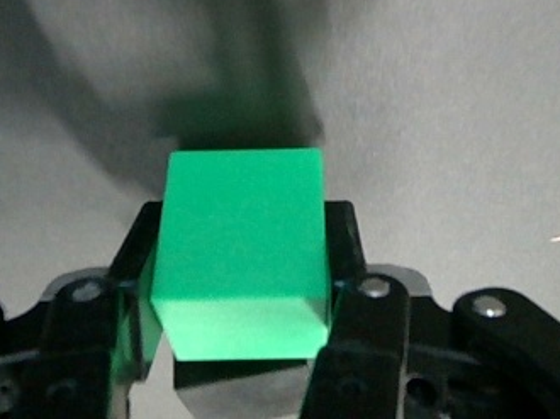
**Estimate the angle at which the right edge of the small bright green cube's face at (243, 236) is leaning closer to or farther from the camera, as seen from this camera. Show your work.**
Normal (right, down, forward): (0.01, -0.52, -0.86)
Result: closer to the camera by 2 deg

